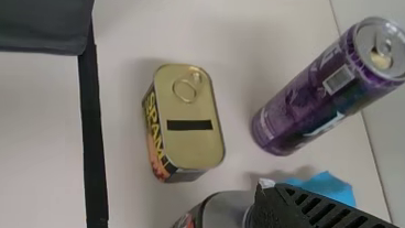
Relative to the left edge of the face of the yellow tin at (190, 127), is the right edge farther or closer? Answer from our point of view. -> Farther
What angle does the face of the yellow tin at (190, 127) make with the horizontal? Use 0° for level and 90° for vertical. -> 2 degrees
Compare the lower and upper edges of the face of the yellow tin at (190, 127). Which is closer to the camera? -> The lower edge
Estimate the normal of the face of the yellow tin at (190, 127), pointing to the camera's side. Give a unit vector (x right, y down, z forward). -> x=0.37, y=-0.47, z=-0.80
